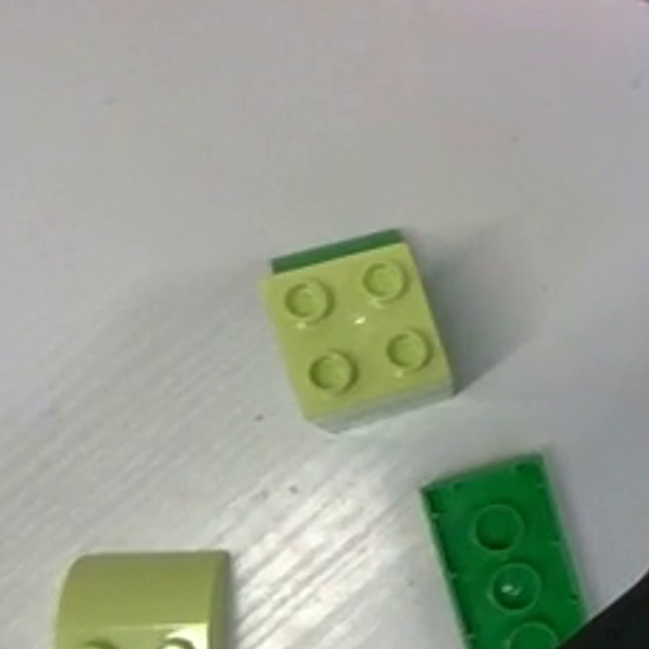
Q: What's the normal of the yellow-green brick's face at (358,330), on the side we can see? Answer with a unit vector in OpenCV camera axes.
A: (-0.11, -0.15, -0.98)
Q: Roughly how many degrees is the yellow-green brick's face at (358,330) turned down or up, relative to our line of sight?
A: Up by 8 degrees
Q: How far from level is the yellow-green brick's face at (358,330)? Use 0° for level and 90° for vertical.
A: 1 degree
